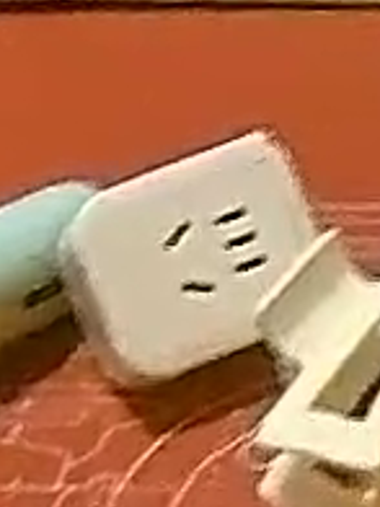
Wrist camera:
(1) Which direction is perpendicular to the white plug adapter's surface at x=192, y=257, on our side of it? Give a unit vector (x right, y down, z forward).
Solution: x=0.17, y=-0.19, z=-0.97
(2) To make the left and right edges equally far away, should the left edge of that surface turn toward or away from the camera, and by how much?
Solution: Turn it away from the camera by 10 degrees
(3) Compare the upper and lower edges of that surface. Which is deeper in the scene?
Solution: The upper edge
